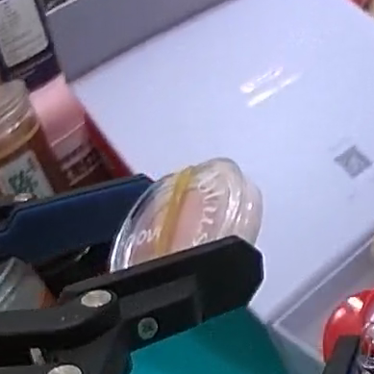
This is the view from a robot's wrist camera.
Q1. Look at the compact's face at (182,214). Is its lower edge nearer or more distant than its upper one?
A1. Nearer

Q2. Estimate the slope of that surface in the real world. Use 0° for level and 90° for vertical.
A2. 24 degrees

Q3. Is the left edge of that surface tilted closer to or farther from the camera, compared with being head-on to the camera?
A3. Farther

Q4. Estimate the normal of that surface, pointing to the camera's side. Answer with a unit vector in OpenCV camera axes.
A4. (-0.65, -0.52, -0.55)

